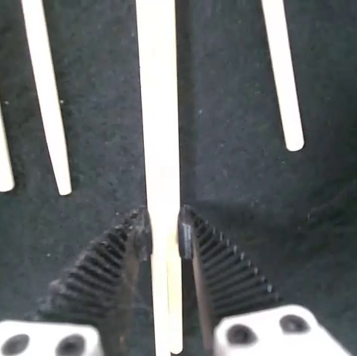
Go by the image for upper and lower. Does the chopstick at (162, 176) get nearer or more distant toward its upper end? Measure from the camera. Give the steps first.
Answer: Ends: upper (156, 0); lower (167, 355)
Axis, lower to upper (right, down, forward): [-0.02, -0.97, -0.23]
Result: Nearer
